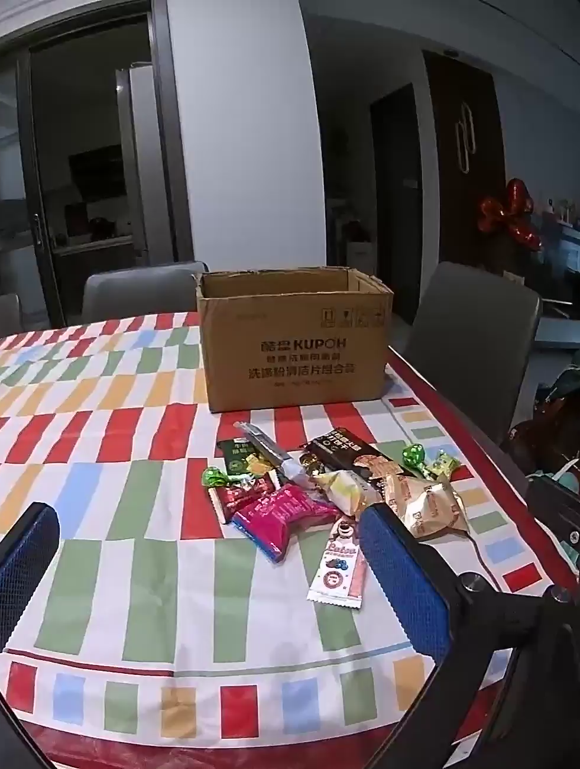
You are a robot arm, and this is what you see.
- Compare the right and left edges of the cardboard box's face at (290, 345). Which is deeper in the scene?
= right
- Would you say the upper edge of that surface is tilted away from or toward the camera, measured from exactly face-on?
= toward
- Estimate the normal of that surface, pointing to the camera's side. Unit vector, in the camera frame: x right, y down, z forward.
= (0.18, 0.51, -0.84)
